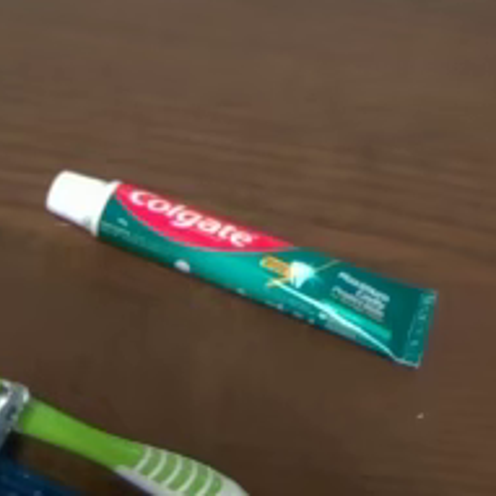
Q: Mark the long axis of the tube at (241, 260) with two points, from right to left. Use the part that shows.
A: (428, 333) and (52, 186)
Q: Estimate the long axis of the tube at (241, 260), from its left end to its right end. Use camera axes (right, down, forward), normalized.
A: (0.92, 0.36, -0.14)
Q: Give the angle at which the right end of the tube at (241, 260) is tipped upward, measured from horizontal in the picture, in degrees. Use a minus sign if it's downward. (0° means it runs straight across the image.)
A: -21
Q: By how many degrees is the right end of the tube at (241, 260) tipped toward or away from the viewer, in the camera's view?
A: 9° toward
